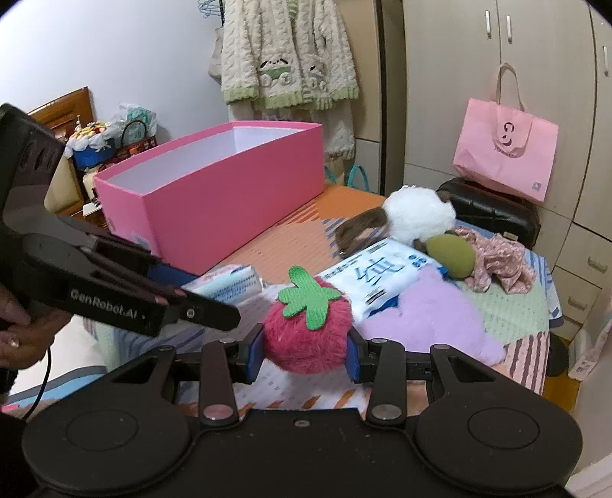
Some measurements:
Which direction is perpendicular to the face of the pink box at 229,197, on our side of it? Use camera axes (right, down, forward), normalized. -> x=0.81, y=0.30, z=-0.50
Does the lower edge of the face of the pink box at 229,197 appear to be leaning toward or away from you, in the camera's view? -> away from me
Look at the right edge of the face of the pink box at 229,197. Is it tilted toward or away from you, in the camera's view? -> away from me
